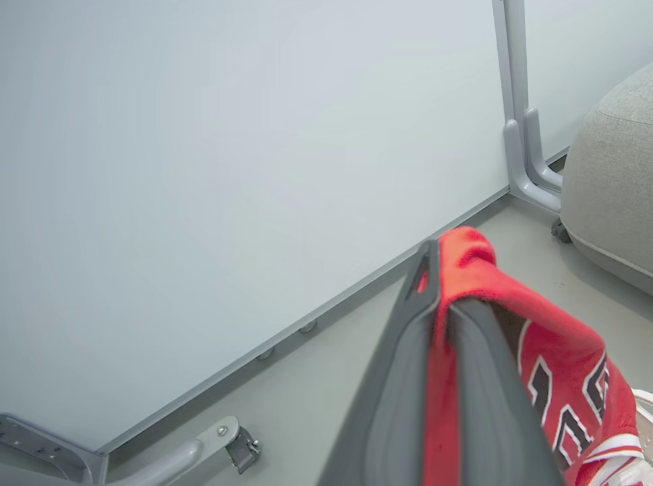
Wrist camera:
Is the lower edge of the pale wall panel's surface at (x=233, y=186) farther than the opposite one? yes
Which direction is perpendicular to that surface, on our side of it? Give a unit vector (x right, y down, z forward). [0.33, 0.42, -0.84]
